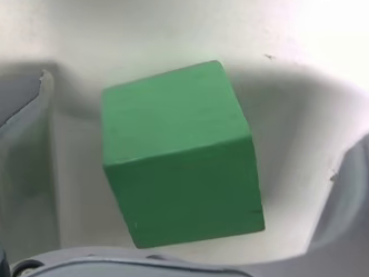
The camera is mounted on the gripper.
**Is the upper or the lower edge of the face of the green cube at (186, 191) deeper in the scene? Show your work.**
Normal (right, down, forward): (0.21, 0.52, -0.83)
Result: lower

